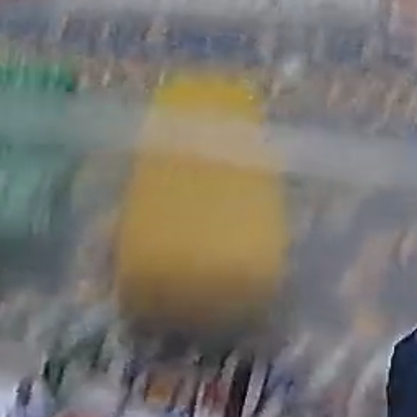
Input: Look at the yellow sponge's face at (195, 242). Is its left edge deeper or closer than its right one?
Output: deeper
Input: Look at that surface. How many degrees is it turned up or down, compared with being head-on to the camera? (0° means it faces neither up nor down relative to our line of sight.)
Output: 50 degrees down
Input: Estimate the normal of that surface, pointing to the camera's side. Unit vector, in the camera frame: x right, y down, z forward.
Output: x=-0.20, y=0.73, z=-0.65
